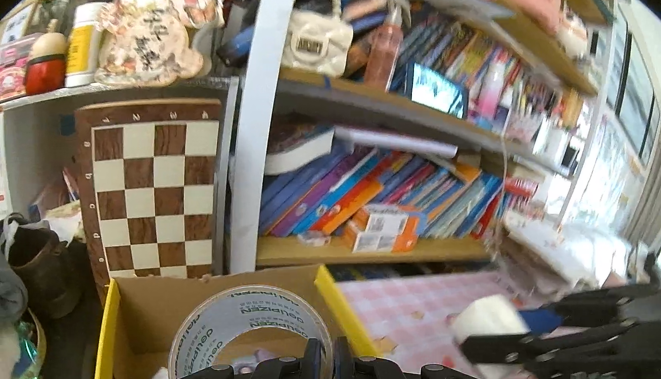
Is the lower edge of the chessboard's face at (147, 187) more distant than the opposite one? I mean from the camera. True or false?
true
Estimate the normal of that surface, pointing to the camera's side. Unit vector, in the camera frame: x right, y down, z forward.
(0.40, 0.36, -0.85)
